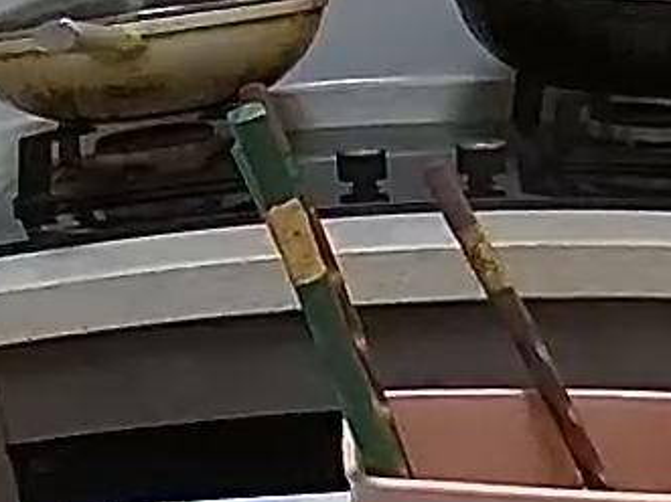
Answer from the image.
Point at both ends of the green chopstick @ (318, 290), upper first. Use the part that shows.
(239, 104) and (393, 479)

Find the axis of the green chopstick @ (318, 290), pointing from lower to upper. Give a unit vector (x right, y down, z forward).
(-0.29, -0.79, -0.53)

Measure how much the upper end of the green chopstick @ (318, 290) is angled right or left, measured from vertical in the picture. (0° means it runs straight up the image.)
22 degrees left

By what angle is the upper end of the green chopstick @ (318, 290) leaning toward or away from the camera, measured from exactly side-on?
35 degrees toward

